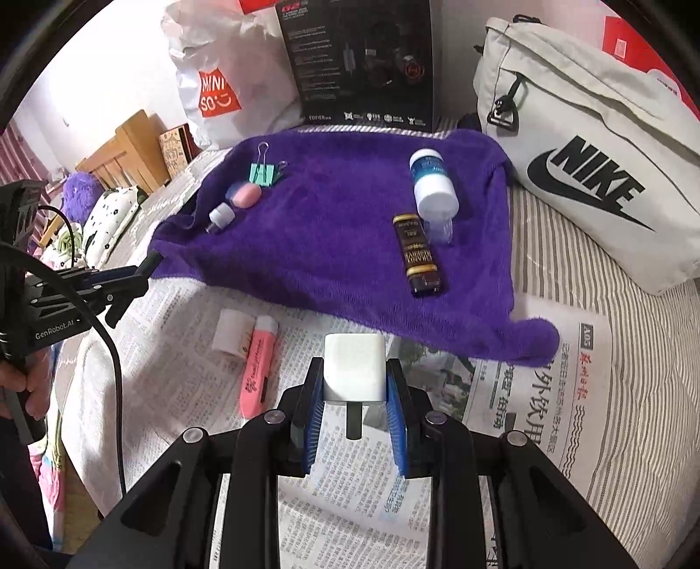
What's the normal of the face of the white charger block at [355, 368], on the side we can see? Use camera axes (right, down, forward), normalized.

[-0.11, -0.47, -0.88]

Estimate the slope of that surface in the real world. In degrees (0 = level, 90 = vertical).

5 degrees.

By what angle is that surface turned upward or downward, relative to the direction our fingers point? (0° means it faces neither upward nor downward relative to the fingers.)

Upward by 40 degrees.

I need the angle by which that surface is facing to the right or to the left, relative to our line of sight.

To the left by 6 degrees.

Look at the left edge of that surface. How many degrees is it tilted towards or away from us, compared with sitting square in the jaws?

Away from us by 6 degrees.

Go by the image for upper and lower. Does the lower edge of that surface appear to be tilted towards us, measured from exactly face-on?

Yes.

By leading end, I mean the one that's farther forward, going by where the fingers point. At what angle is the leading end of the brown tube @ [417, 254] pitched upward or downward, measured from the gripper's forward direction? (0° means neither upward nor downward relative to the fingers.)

Upward by 45 degrees.

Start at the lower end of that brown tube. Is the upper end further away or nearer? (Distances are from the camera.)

Further away.

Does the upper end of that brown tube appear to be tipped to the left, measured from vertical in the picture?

Yes.

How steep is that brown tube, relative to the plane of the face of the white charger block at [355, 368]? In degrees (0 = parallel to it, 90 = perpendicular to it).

5 degrees.

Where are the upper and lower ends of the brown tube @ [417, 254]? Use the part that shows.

[404, 213] and [429, 296]

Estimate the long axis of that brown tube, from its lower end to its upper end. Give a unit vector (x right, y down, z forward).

[-0.09, -0.83, 0.55]

